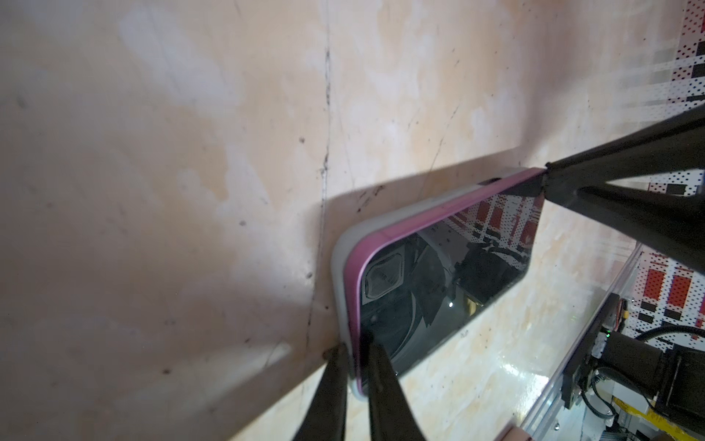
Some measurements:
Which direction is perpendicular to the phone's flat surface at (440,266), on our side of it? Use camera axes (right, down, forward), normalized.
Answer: x=0.53, y=0.29, z=-0.79
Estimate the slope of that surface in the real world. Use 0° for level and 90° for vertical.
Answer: 4°
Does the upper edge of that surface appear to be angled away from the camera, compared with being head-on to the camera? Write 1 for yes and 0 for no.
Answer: 0
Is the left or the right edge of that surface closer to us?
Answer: The left edge
